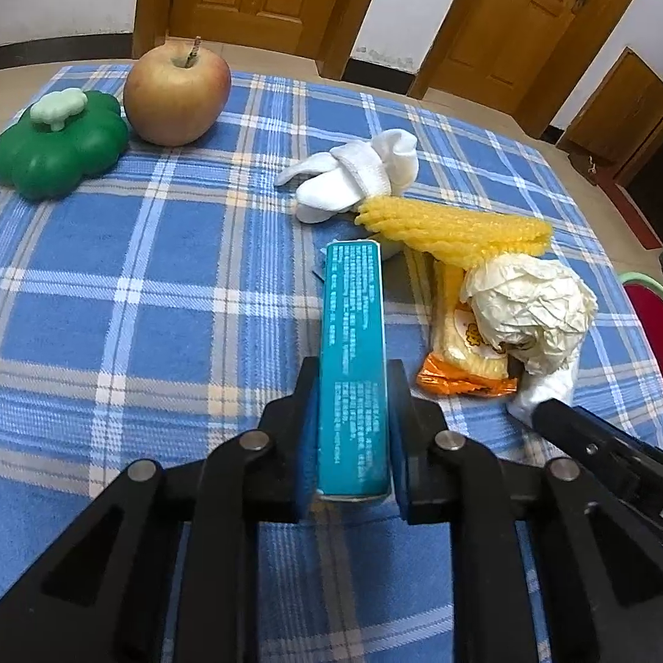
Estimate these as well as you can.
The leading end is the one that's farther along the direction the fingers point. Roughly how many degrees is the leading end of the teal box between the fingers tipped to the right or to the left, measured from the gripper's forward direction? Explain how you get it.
Ends: upper (356, 240); lower (347, 500)
Axis, lower to upper (right, down, forward): (0.06, -0.87, 0.49)
Fingers: (0.05, -0.41, 0.91)
Result: 2° right

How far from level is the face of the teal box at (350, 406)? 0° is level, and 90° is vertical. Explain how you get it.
Normal (right, down, forward): (-0.03, -0.49, -0.87)
Up: (0.27, -0.46, -0.84)
Result: 17°

